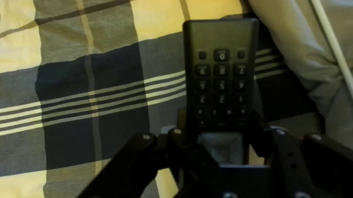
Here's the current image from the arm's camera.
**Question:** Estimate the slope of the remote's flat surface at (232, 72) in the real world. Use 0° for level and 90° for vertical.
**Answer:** 23 degrees

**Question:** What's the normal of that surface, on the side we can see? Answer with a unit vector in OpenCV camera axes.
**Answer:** [-0.05, 0.21, -0.98]

